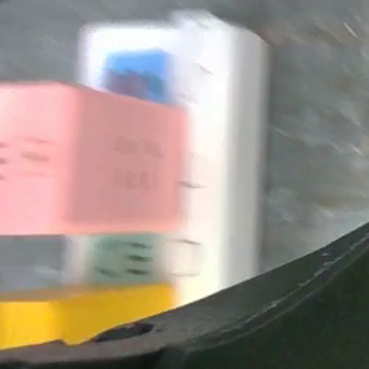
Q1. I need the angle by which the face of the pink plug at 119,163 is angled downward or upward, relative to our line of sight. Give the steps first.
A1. Normal (right, down, forward): x=0.77, y=-0.02, z=-0.64
Result: upward by 2°

